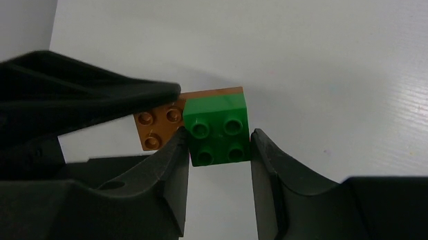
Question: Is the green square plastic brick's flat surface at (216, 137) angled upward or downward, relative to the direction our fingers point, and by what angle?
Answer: Up by 29°.

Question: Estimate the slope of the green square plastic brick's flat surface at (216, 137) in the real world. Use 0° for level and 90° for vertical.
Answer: 35°.

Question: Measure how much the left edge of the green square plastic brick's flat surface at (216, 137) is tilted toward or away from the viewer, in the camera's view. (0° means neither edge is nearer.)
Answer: Away by 2°.

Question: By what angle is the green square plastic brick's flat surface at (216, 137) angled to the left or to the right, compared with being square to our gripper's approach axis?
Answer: Left by 1°.

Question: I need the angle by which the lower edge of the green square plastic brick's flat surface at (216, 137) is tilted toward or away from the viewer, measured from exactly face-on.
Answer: Away by 28°.

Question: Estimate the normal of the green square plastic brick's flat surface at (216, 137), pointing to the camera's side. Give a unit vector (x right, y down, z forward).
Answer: (-0.04, 0.42, -0.91)

